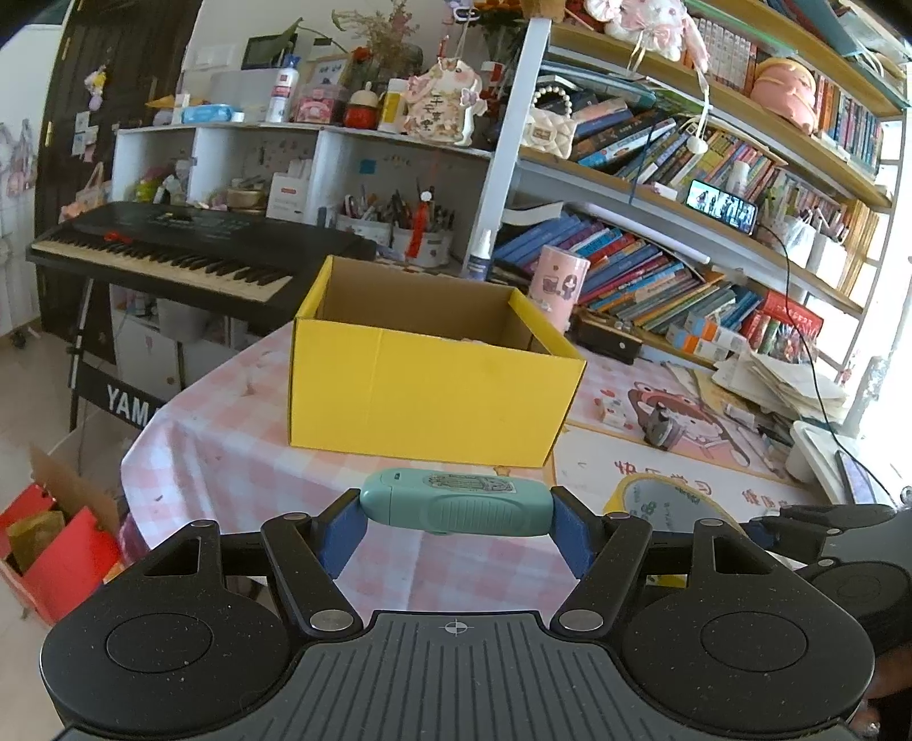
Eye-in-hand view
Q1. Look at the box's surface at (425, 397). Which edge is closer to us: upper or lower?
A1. Upper

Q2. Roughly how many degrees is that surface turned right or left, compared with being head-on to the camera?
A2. 7° right

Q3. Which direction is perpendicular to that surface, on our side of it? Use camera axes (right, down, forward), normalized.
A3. x=0.16, y=0.48, z=-0.86

